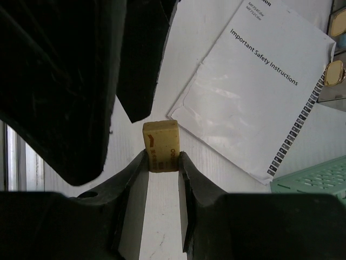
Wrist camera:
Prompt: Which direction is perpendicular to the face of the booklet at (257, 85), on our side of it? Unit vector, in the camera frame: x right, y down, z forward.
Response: [0.17, -0.06, -0.98]

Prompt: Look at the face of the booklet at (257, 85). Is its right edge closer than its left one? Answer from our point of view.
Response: No

